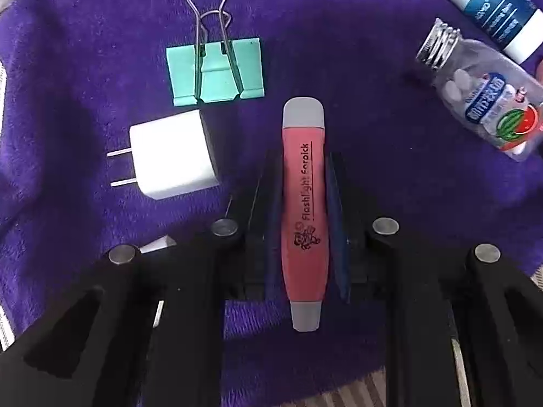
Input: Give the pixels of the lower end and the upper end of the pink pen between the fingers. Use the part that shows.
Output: [305, 331] and [302, 97]
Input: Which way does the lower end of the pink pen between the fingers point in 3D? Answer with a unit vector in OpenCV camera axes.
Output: [-0.01, 1.00, -0.05]
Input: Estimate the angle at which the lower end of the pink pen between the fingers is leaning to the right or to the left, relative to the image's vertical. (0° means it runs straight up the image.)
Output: right by 1 degree
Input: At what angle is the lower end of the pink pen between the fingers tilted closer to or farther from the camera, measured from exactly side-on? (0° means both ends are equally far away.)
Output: closer by 1 degree
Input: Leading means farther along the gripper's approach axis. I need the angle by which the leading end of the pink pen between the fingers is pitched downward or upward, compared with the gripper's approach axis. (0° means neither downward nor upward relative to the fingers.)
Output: up by 50 degrees
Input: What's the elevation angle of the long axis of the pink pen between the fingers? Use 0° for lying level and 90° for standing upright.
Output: 5 degrees
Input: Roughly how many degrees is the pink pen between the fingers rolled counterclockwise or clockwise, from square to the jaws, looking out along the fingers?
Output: CCW by 1 degree
